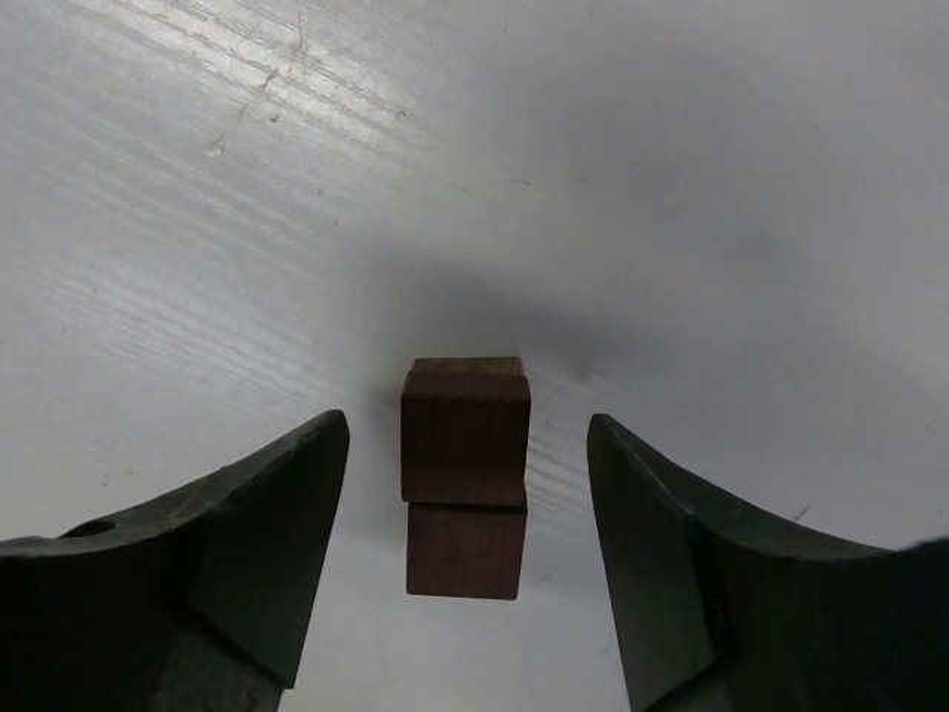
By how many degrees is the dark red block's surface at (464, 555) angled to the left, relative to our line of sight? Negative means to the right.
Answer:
3
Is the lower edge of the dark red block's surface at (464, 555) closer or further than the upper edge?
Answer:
further
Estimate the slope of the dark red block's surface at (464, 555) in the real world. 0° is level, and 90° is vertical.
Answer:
2 degrees
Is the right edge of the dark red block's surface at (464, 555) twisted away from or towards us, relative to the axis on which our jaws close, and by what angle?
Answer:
0 degrees
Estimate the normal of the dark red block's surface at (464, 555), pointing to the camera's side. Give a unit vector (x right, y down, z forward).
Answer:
x=-0.03, y=0.35, z=-0.94
